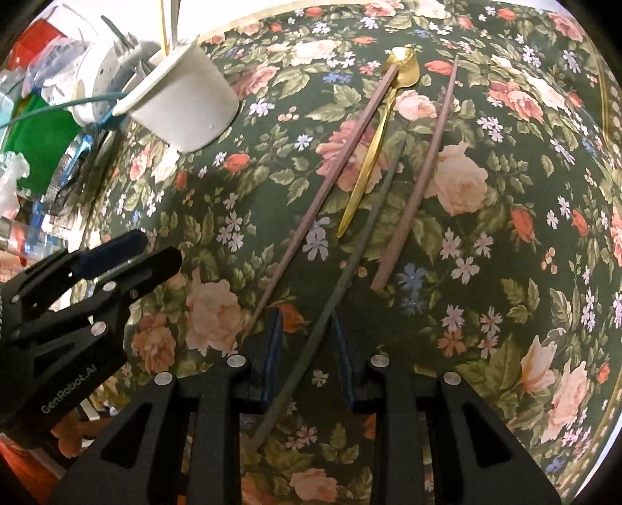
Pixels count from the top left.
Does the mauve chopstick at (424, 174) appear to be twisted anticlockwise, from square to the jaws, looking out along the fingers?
No
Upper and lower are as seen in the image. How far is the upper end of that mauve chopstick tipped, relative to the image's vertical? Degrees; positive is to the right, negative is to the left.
20
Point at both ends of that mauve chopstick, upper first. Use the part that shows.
(458, 56) and (374, 290)
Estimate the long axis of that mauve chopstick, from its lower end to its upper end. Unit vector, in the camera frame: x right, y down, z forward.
[0.46, -0.88, 0.06]
